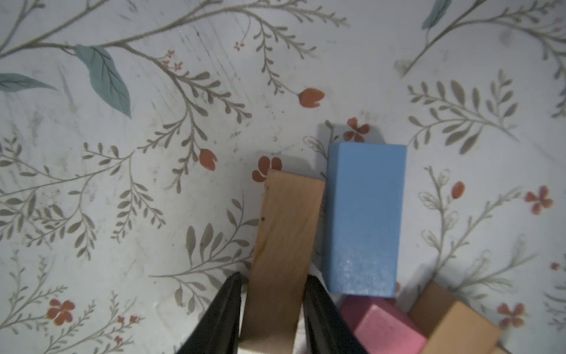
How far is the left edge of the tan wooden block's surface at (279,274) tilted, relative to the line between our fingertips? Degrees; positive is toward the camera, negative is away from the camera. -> 2
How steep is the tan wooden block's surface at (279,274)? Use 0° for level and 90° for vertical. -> 3 deg
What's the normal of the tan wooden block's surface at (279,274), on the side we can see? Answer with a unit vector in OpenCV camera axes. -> (0.07, 0.05, -1.00)
